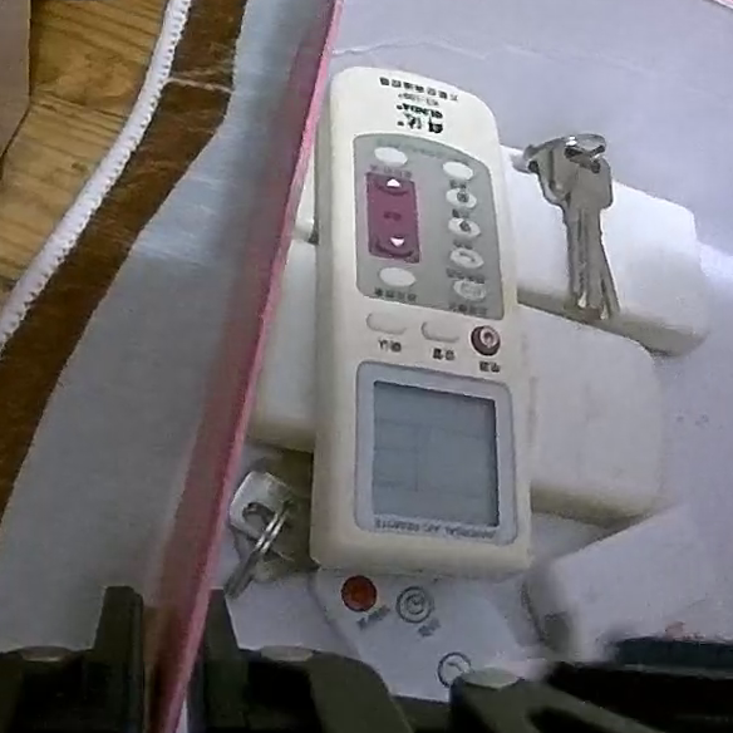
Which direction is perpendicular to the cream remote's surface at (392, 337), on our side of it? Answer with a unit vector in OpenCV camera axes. x=0.35, y=-0.39, z=-0.85
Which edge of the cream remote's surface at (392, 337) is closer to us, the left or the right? Left
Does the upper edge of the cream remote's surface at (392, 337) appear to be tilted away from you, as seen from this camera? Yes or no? Yes
